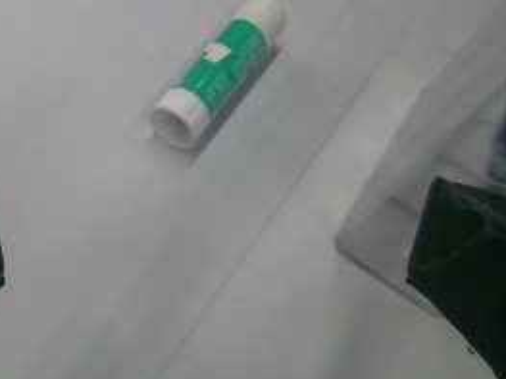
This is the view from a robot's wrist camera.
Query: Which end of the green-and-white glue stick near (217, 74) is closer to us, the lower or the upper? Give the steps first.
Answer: Ends: upper (283, 4); lower (159, 136)
Axis, lower to upper (right, down, forward): (0.50, -0.68, 0.54)
Result: Lower.
